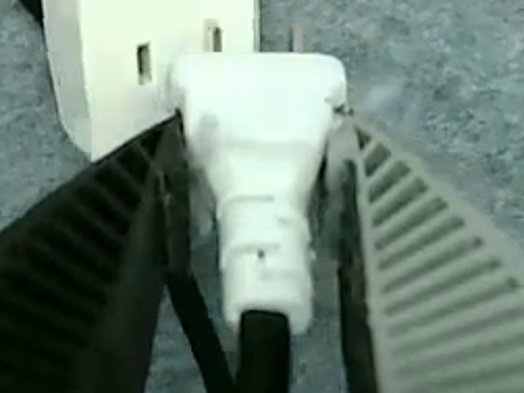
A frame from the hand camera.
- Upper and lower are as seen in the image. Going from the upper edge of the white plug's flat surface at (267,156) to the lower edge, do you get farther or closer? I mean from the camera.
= closer
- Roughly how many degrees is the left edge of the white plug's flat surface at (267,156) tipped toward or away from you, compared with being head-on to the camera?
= 2 degrees toward me
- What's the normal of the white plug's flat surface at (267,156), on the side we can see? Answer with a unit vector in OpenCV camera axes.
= [0.03, -0.60, -0.80]
